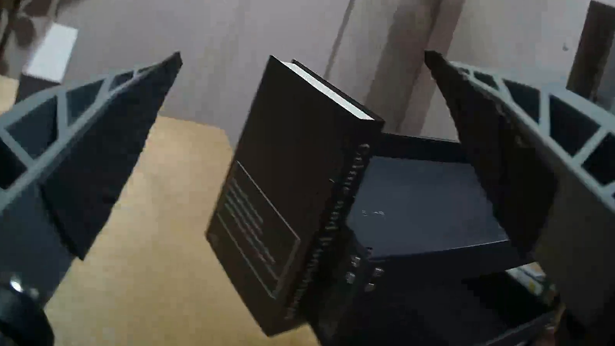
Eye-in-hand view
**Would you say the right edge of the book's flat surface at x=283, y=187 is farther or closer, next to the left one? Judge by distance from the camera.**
Closer

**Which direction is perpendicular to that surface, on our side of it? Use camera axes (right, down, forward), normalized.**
x=-0.75, y=0.02, z=-0.66

